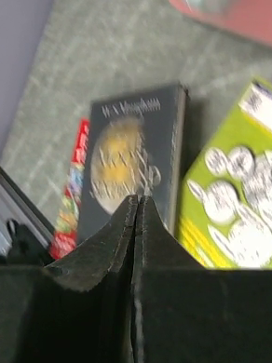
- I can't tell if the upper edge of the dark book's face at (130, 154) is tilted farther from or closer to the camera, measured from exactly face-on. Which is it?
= Farther
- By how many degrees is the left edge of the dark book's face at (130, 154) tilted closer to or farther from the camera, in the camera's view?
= Farther by 47 degrees
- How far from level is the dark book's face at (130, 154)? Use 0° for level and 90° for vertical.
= 2 degrees
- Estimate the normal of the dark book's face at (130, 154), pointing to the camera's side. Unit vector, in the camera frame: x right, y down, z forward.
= x=-0.72, y=-0.12, z=-0.69
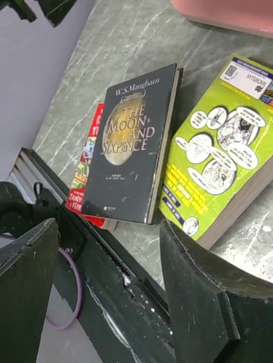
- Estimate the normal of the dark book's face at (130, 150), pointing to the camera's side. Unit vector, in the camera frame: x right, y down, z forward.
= x=-0.70, y=-0.25, z=-0.67
